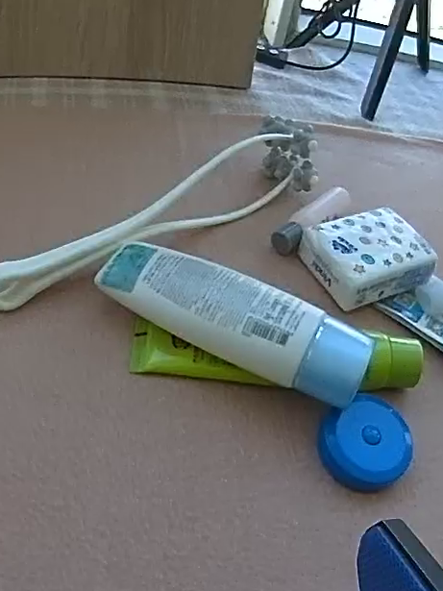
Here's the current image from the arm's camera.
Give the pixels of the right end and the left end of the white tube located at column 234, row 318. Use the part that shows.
column 362, row 381 and column 104, row 257
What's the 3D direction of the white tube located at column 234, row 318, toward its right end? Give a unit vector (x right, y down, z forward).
x=0.88, y=0.40, z=-0.26
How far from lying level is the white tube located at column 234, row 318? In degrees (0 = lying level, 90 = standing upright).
6 deg
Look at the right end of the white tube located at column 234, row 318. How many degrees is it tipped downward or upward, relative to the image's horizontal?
26 deg down
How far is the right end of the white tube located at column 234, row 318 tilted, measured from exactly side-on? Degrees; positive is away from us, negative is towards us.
-14
